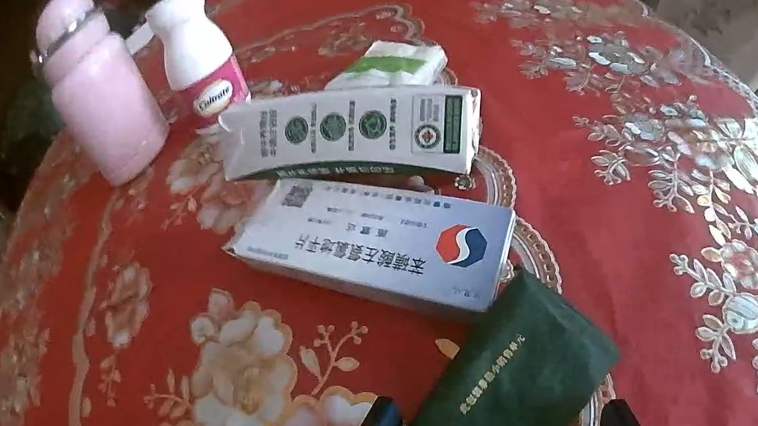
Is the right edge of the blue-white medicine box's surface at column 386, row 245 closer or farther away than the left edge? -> closer
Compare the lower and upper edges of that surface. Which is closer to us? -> the lower edge
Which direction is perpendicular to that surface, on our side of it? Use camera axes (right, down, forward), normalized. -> (-0.20, -0.60, -0.77)
